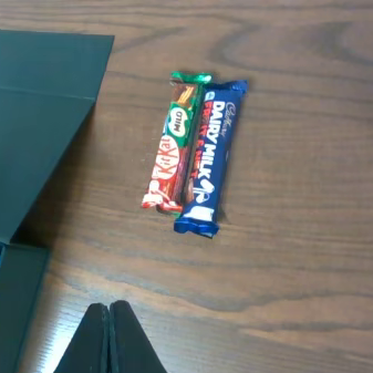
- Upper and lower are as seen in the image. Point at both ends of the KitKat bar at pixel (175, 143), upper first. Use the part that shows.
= (191, 71) and (160, 211)
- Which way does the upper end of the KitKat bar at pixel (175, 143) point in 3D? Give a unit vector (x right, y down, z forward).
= [0.20, -0.96, 0.19]
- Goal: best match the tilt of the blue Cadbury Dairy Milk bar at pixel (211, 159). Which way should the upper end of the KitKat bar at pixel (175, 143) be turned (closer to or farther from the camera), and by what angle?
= turn it farther from the camera by 1°
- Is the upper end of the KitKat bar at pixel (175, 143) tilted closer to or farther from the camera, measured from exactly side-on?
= farther from the camera
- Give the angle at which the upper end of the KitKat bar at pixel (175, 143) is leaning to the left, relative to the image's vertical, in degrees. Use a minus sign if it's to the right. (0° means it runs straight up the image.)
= -12
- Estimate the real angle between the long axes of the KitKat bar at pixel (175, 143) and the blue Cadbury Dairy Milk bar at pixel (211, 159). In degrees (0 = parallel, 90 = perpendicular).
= 2°
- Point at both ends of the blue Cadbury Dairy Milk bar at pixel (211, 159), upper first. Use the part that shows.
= (226, 78) and (196, 236)
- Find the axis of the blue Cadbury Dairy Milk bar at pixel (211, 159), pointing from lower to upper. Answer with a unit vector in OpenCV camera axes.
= [0.18, -0.96, 0.21]
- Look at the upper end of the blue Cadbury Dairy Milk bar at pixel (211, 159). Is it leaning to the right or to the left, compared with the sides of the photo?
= to the right
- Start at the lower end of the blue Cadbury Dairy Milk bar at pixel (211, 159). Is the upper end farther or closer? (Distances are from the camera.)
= farther
